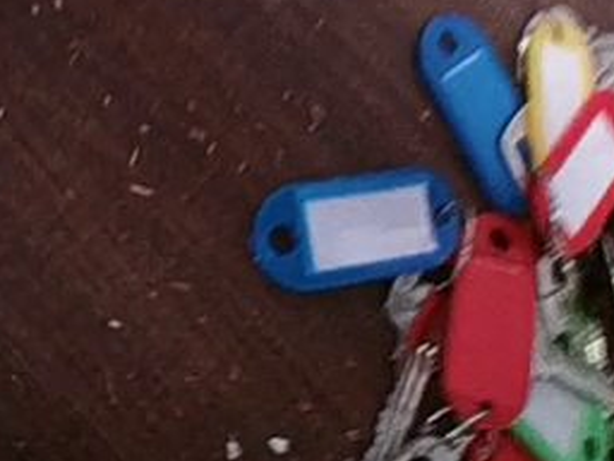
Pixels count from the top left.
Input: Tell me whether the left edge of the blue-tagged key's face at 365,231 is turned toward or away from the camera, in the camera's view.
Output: Toward.
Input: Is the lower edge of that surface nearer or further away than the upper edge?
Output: Nearer.
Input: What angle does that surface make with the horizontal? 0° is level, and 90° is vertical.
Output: 5°.
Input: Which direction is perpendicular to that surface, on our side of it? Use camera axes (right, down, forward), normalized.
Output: x=0.35, y=-0.20, z=-0.91
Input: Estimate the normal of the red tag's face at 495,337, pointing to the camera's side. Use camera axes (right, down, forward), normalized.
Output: x=0.30, y=-0.43, z=-0.85
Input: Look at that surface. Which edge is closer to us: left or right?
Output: Left.
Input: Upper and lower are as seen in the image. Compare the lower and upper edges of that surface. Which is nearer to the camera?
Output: Lower.
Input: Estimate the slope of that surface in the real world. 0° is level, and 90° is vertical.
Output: 19°.
